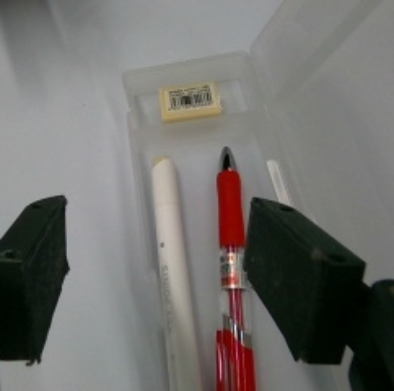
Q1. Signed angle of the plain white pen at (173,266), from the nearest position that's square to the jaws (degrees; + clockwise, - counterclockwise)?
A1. -3

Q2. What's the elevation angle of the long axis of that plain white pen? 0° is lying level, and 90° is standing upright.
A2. 6 degrees

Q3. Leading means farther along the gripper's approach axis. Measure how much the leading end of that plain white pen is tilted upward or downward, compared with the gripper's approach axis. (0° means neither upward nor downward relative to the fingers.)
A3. Upward by 52 degrees

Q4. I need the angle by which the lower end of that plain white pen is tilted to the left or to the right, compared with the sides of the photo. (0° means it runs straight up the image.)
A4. To the right by 5 degrees

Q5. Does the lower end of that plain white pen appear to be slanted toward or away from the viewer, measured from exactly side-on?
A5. Toward the viewer

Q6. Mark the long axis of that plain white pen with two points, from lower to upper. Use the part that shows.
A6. (184,390) and (163,156)

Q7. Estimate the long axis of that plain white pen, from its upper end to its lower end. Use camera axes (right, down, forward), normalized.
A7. x=0.11, y=0.94, z=-0.33

